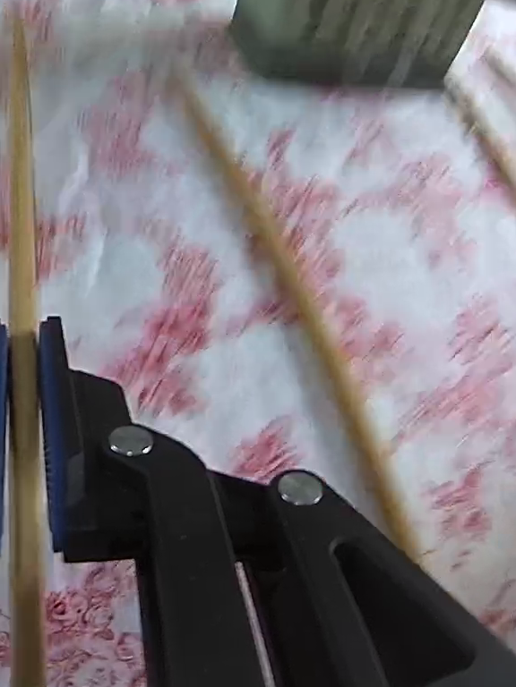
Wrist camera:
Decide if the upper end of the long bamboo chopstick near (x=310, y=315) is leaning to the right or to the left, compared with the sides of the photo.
Left.
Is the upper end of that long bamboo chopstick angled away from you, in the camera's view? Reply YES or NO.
YES
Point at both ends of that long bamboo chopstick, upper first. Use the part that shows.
(x=170, y=75) and (x=413, y=566)
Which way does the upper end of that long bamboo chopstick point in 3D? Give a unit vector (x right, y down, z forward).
x=-0.41, y=-0.86, z=0.30
